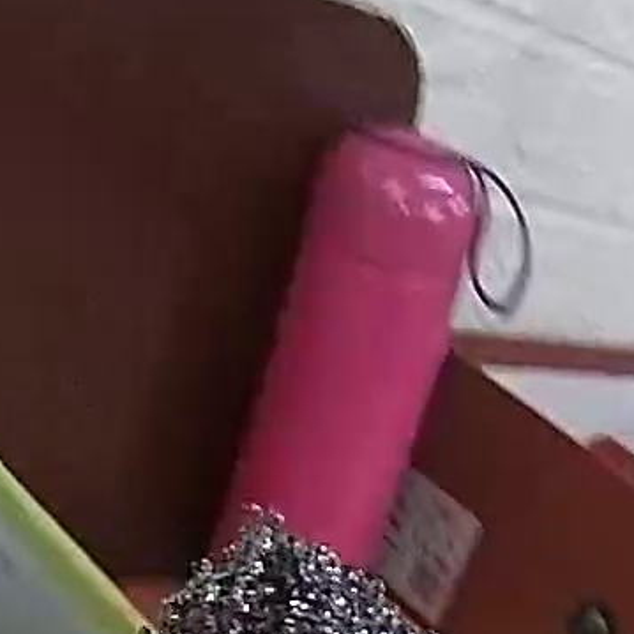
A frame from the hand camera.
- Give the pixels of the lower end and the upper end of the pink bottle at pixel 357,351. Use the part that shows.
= 288,568 and 415,132
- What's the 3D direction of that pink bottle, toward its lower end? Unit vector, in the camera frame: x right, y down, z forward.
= (-0.27, 0.93, 0.24)
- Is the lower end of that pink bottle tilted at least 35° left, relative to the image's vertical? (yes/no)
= no
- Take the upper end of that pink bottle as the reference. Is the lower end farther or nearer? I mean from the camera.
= farther
